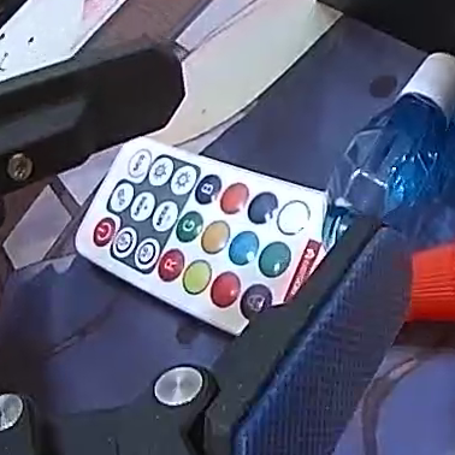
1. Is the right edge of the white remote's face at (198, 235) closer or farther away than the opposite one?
closer
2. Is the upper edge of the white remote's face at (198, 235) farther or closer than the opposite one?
farther
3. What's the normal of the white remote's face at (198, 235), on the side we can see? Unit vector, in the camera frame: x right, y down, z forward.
[-0.53, -0.45, -0.72]
